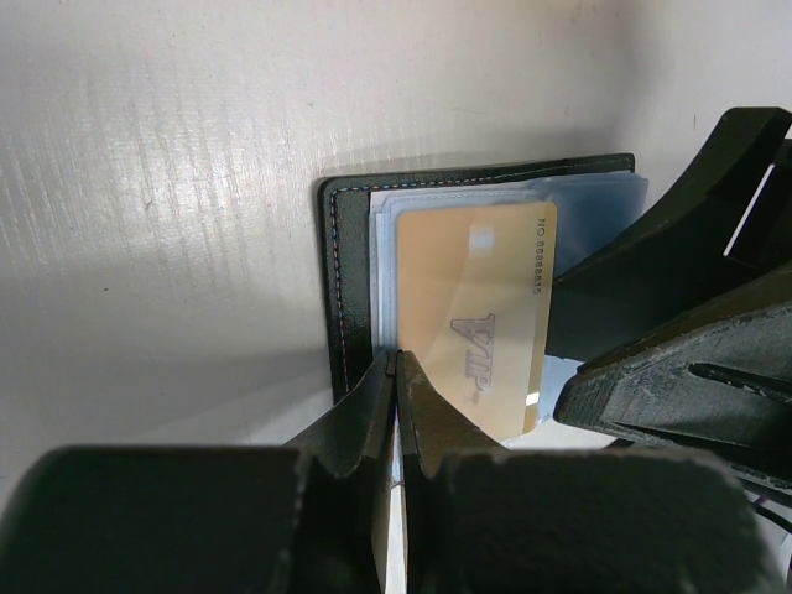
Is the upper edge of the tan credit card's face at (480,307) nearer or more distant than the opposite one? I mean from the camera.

Nearer

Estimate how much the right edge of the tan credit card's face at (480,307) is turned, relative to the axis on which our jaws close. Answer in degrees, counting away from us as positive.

29

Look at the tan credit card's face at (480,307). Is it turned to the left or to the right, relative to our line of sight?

Right

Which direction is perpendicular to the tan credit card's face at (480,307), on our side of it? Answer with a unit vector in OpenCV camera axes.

[0.48, 0.25, -0.84]

